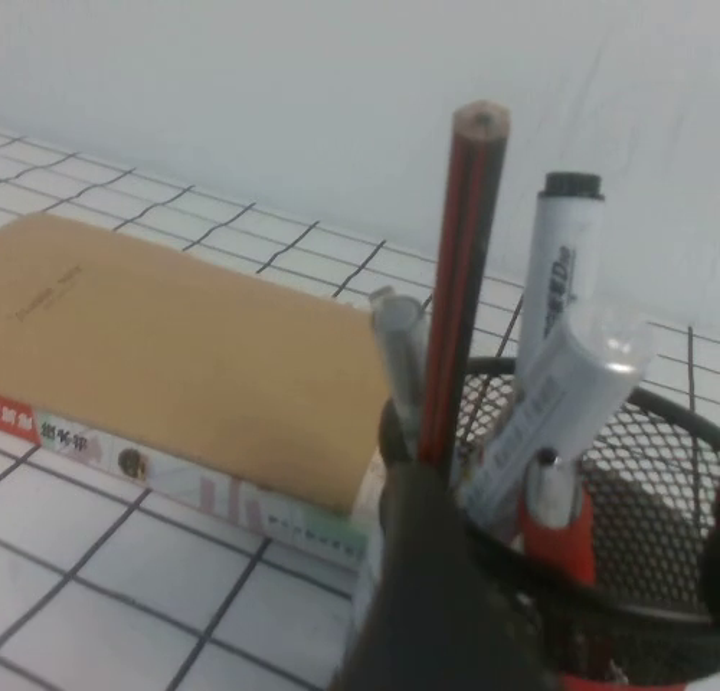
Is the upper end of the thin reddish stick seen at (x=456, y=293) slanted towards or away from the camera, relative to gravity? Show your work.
Ends: upper (x=484, y=102); lower (x=431, y=476)
Axis, lower to upper (right, down, forward): [0.02, -0.68, -0.73]
Up: [0.20, -0.88, -0.44]
Result: towards
